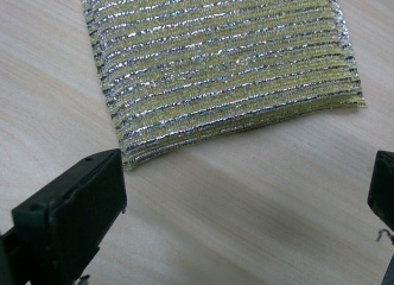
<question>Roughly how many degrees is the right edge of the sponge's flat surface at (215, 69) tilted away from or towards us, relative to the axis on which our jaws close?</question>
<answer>0°</answer>
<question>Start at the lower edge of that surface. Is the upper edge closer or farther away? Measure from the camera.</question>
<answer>Farther away</answer>
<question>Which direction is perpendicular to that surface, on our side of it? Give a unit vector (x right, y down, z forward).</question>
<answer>x=-0.10, y=-0.21, z=-0.97</answer>
